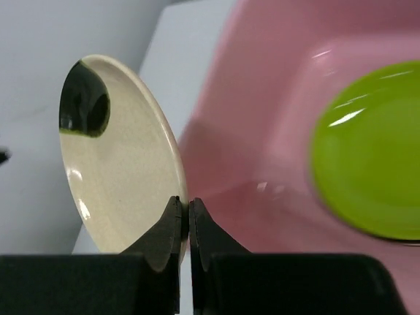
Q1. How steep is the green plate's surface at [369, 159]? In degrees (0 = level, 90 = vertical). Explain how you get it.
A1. Normal (right, down, forward): x=-0.63, y=-0.26, z=-0.74
Up: x=-0.62, y=-0.25, z=-0.75
Result: 1 degree

